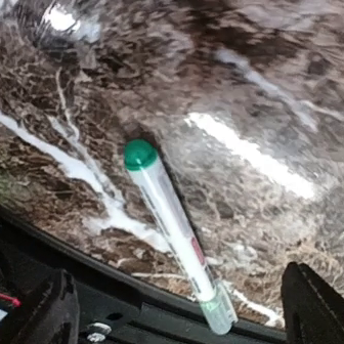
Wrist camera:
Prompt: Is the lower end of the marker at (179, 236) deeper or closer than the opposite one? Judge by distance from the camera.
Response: deeper

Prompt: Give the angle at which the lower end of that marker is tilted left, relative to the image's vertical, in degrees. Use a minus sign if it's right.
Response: -27

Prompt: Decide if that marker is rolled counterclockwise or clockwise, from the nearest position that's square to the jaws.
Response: counterclockwise

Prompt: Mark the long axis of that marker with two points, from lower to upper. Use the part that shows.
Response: (230, 331) and (133, 140)

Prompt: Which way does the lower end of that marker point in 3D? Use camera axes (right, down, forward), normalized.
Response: [0.32, 0.74, 0.59]

